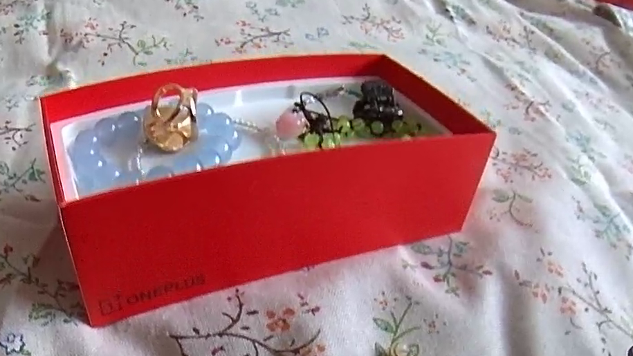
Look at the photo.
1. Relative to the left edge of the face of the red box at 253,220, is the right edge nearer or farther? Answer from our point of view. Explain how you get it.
Normal (right, down, forward): x=0.46, y=0.50, z=-0.73
Result: farther
